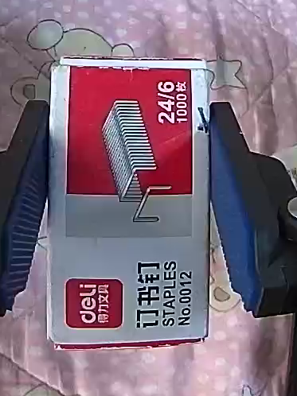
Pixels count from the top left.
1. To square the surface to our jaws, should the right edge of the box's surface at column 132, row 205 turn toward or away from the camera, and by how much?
turn it toward the camera by 4 deg
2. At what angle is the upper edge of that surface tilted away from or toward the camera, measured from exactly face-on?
toward by 4 deg
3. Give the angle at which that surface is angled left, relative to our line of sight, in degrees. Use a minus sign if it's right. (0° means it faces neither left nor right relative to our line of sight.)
-6
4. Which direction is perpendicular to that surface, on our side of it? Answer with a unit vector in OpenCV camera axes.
x=0.13, y=0.05, z=-0.99
